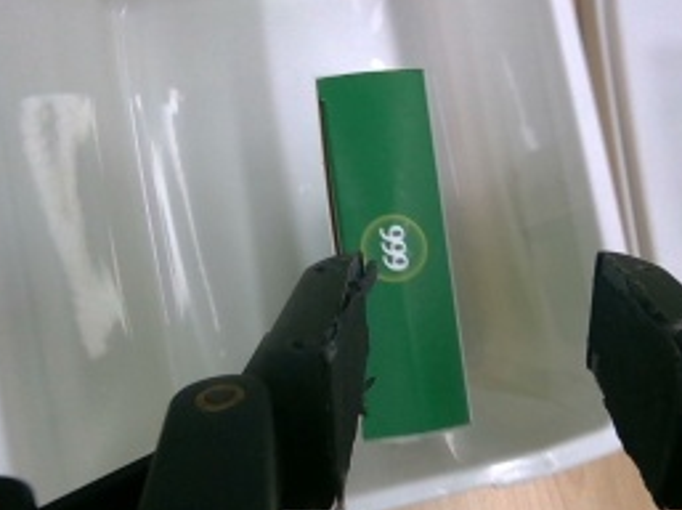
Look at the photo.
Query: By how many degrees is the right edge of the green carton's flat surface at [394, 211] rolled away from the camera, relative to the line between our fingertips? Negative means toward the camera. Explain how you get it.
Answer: Normal (right, down, forward): [-0.03, -0.15, -0.99]
Line between the fingertips: [0.99, 0.00, -0.15]
Result: 7
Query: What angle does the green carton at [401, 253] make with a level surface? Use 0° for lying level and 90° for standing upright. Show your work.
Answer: Ends: lower [433, 431]; upper [368, 72]
Axis, upper to lower (right, down, forward): [0.16, 0.98, -0.14]
Up: [0.01, -0.09, -1.00]
Result: 3 degrees.
